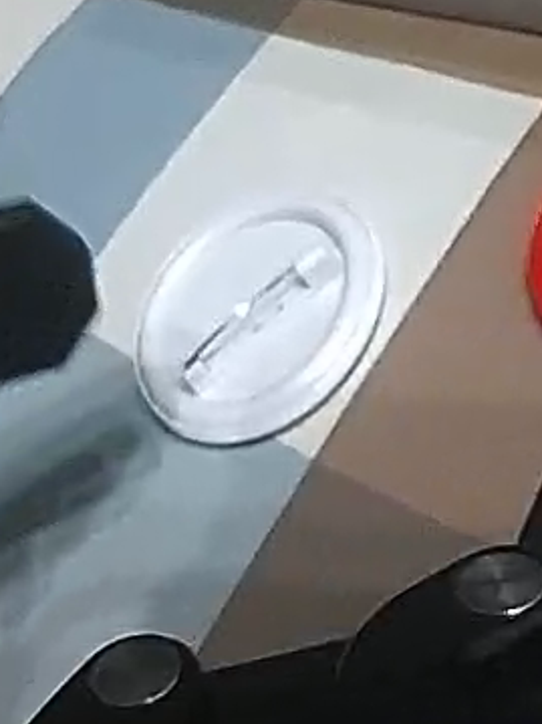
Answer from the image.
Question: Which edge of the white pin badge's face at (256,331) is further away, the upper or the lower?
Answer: Upper.

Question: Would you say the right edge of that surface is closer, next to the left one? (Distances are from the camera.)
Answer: Yes.

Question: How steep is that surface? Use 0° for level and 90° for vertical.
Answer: 4 degrees.

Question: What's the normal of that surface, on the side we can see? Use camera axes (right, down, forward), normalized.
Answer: x=-0.46, y=-0.50, z=-0.73

